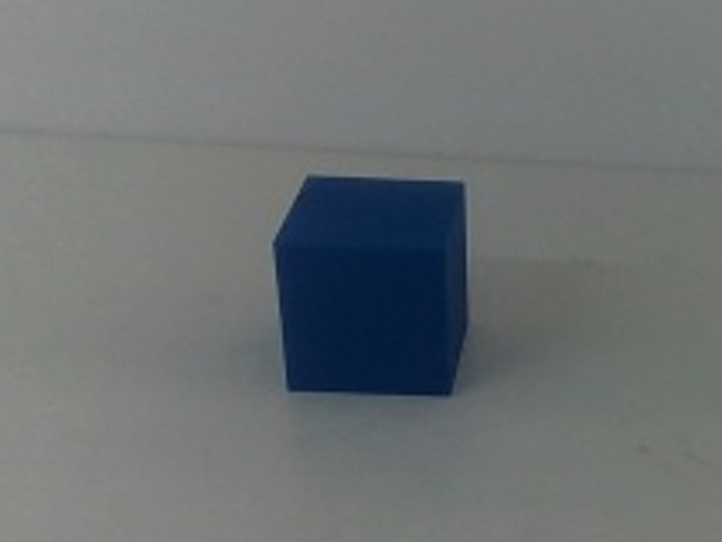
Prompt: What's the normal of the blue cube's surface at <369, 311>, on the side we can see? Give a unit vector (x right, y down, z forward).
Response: [-0.12, 0.50, -0.86]

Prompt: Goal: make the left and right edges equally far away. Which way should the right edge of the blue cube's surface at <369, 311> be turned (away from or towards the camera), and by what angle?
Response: Turn it away from the camera by 8°.

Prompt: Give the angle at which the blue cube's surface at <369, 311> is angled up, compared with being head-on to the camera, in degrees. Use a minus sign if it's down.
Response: -32

